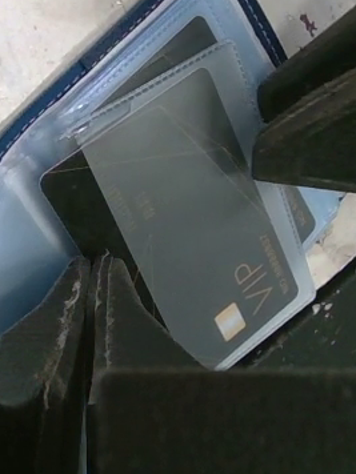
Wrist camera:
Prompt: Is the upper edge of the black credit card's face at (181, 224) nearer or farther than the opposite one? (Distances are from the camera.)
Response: Nearer.

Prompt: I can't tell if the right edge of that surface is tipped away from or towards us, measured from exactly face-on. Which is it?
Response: Away from us.

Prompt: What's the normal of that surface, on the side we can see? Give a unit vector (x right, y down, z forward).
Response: (0.58, 0.18, -0.79)

